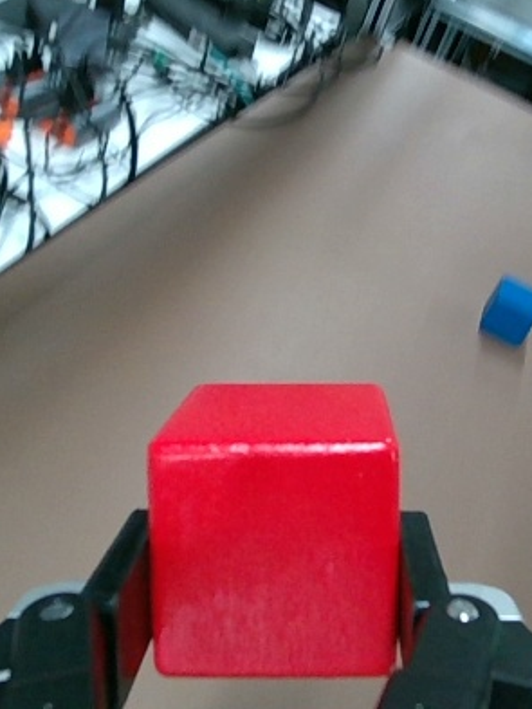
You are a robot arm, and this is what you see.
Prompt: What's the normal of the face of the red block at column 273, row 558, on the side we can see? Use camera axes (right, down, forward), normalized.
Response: [-0.07, 0.19, -0.98]

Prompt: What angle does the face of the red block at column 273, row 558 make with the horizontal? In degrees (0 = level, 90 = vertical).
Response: 58 degrees

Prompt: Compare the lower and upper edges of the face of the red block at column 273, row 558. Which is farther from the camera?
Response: lower

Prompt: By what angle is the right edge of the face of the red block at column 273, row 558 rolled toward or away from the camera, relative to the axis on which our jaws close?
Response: 1 degree away

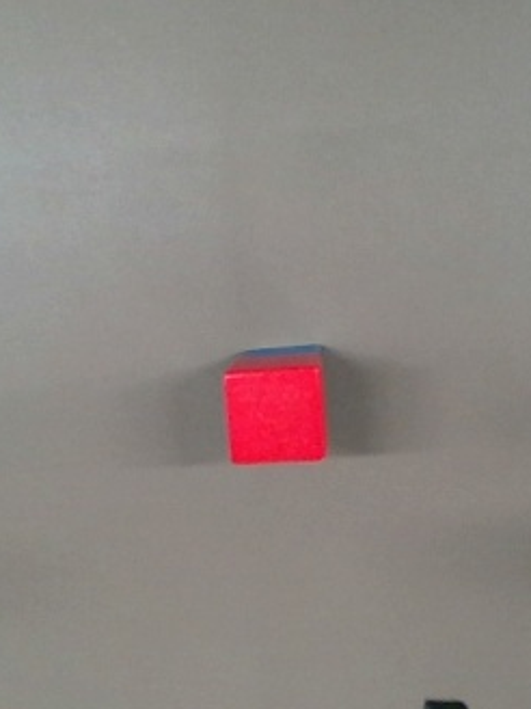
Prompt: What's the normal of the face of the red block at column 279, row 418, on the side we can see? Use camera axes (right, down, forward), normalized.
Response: [-0.12, 0.17, -0.98]

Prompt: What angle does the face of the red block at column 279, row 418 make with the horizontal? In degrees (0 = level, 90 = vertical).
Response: 3 degrees

